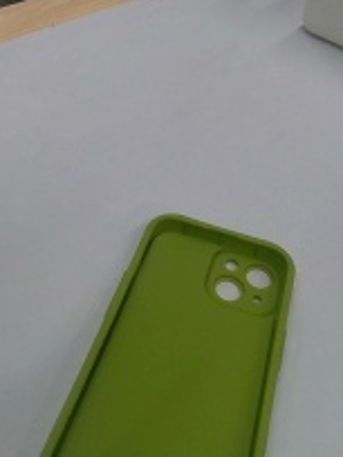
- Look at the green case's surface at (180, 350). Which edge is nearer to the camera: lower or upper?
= lower
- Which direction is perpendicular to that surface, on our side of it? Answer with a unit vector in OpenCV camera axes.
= (0.12, -0.65, -0.75)
